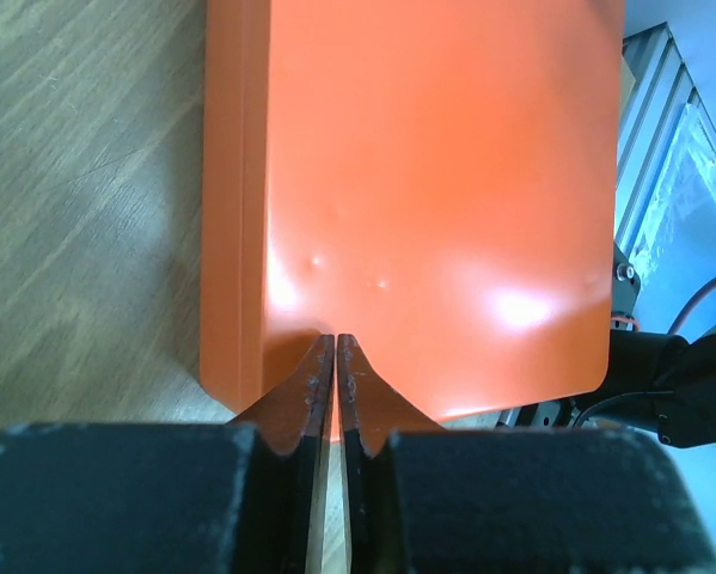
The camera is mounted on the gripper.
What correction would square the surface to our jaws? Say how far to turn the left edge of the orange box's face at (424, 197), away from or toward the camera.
turn it away from the camera by 31 deg
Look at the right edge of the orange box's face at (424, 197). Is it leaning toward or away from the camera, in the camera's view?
away from the camera
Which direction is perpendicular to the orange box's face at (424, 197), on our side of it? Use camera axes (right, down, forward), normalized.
x=0.56, y=0.03, z=-0.83
